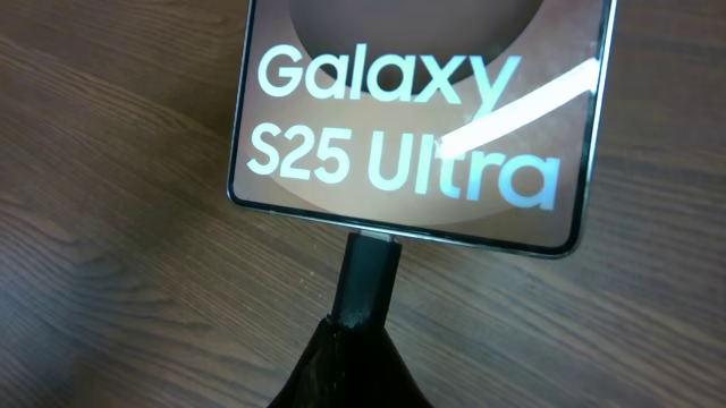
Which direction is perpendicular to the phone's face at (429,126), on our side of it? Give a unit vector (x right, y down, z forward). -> [-0.25, -0.04, -0.97]
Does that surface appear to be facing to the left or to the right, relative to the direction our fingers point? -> To the left
